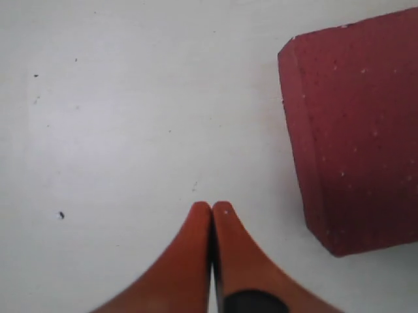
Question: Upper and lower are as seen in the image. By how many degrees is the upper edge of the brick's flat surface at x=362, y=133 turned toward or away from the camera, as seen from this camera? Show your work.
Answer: Normal (right, down, forward): (-0.04, 0.09, -1.00)
Result: 1 degree toward

